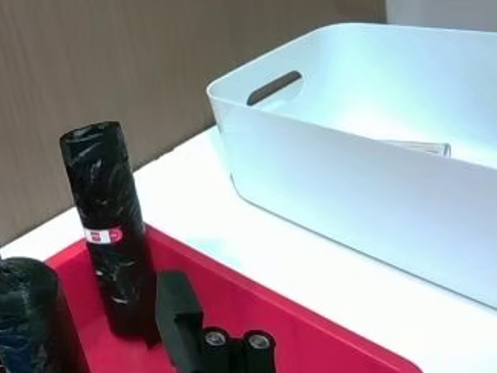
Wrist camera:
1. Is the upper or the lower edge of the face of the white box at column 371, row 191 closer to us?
upper
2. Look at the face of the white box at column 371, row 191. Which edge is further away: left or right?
left
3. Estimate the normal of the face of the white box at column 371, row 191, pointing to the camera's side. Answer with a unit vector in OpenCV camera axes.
[-0.67, 0.53, -0.52]
